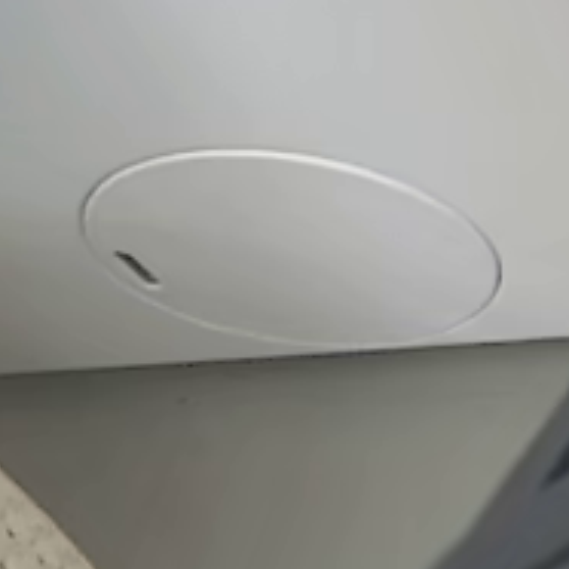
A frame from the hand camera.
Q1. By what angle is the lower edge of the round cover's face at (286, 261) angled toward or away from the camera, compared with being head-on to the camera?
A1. 62 degrees away from the camera

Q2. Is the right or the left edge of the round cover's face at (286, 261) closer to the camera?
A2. The right edge

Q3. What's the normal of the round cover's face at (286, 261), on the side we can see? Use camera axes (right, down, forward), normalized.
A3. [-0.19, 0.88, -0.44]

